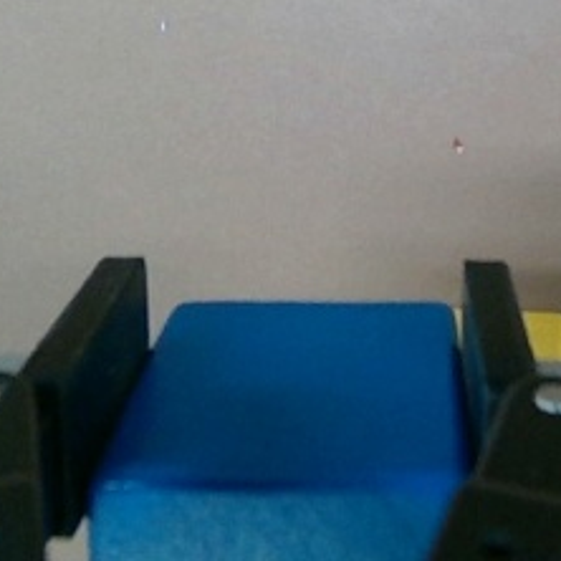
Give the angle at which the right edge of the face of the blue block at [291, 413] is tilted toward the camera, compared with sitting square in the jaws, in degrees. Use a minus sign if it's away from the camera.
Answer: 0
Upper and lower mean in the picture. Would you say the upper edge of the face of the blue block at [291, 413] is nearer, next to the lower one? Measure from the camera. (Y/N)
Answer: N
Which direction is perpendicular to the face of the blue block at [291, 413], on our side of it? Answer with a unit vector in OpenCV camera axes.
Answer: [-0.03, -0.91, -0.41]
